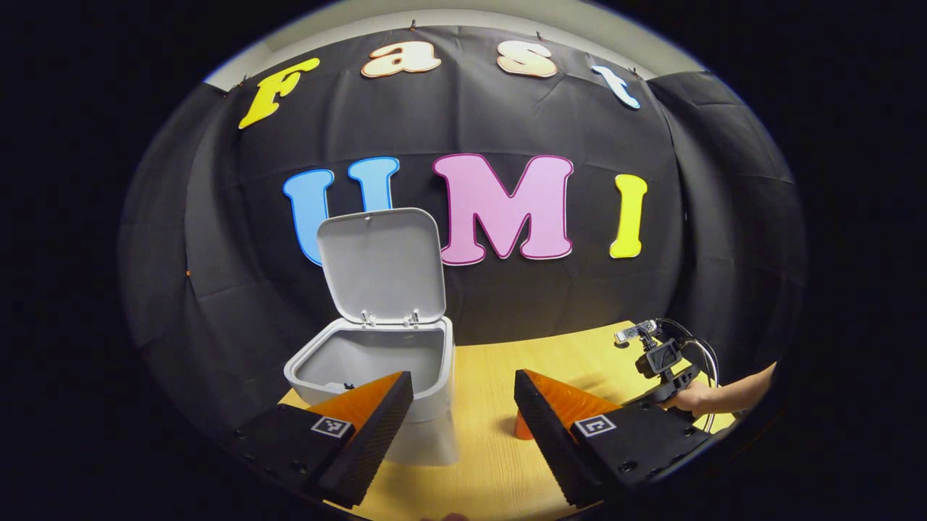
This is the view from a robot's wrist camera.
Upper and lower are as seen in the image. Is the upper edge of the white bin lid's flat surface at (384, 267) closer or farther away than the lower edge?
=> closer
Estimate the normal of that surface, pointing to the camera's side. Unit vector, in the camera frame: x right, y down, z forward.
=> x=0.04, y=0.34, z=-0.94
